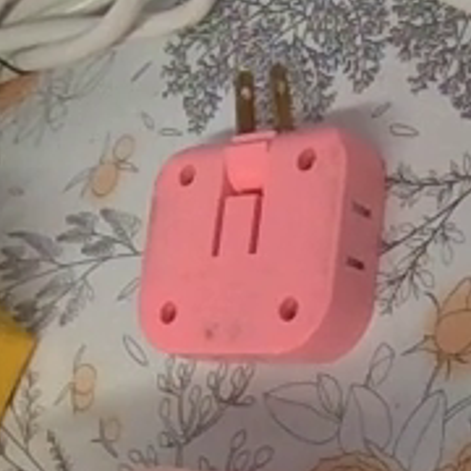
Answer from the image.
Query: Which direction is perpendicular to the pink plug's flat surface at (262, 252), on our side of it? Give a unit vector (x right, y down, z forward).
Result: x=-0.67, y=-0.26, z=-0.69
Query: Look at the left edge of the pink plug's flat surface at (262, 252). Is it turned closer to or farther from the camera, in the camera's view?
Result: Farther.
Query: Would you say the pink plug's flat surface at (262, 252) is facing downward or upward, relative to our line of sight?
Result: Up.
